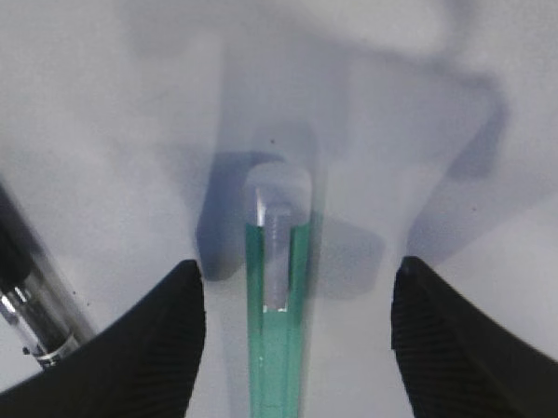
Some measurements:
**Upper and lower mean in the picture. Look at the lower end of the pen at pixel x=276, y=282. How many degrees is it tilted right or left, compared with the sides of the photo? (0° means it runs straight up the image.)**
1° left

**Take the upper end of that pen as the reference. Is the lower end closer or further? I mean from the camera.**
Further

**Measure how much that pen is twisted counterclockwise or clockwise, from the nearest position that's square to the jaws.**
2° clockwise

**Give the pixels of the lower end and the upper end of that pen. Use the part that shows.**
x=273, y=417 and x=278, y=163

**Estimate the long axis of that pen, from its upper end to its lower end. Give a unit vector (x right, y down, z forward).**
x=-0.02, y=0.81, z=0.59

